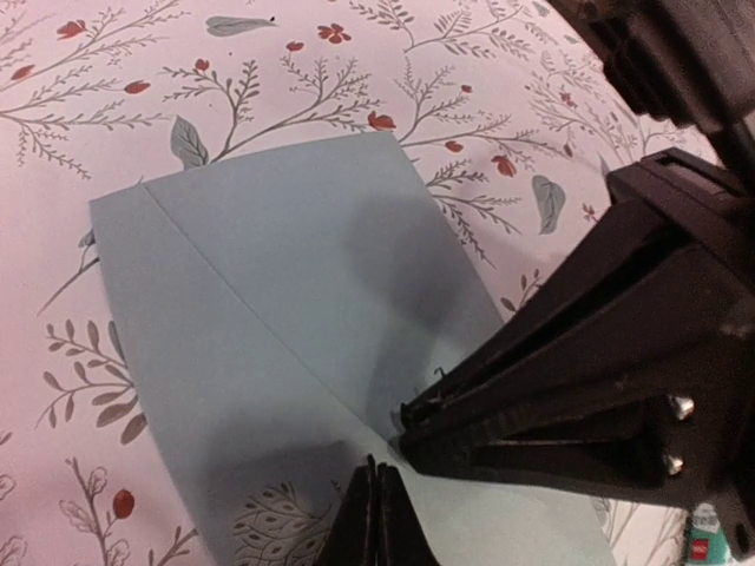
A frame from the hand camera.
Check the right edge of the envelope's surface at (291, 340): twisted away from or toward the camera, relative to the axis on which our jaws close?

Away from the camera

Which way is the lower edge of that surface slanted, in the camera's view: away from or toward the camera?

Toward the camera

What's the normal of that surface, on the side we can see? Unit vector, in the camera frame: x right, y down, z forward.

(0.31, -0.37, -0.88)

